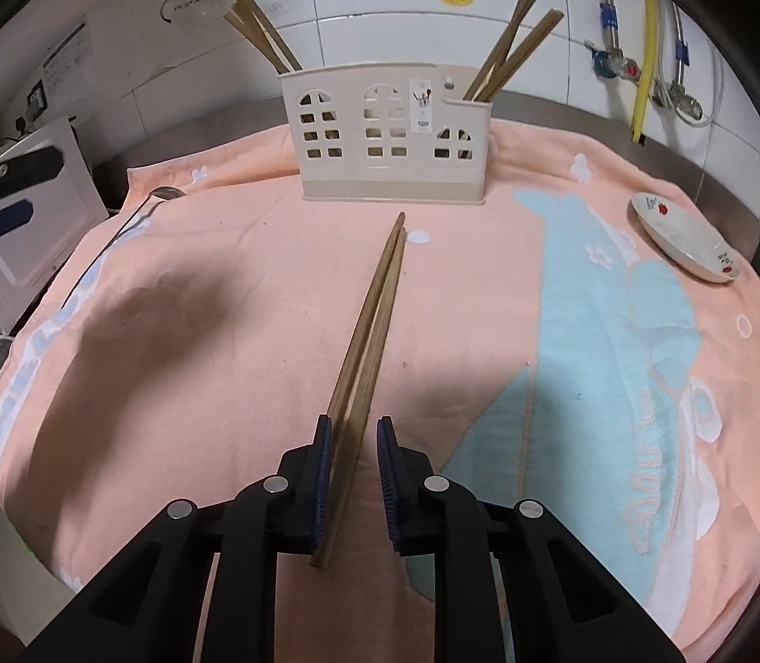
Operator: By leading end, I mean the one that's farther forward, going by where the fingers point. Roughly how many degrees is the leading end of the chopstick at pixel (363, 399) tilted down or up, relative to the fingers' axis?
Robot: up by 38 deg
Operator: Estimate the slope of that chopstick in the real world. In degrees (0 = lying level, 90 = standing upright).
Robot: 0 deg
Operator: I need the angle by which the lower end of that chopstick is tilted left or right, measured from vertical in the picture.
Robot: left by 14 deg
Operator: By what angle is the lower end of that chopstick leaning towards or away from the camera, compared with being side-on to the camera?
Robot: towards the camera by 40 deg
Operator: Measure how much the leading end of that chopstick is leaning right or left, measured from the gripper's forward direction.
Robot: right by 17 deg
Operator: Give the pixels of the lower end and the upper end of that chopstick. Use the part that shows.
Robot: (317, 567) and (403, 228)
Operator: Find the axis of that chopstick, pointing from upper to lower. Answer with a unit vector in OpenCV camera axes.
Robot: x=-0.18, y=0.74, z=-0.65
